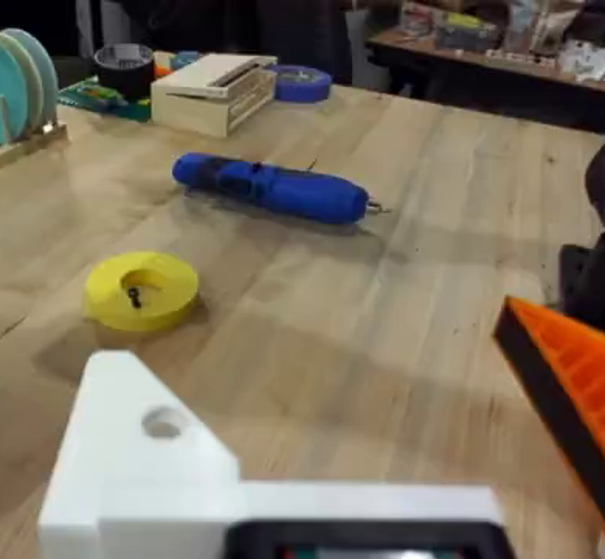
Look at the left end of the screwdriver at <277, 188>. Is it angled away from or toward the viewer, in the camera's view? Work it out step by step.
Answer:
Ends: left <173, 166>; right <383, 211>
Axis, right to left (right, down, forward): [-0.94, -0.26, 0.22]
Result: away from the viewer
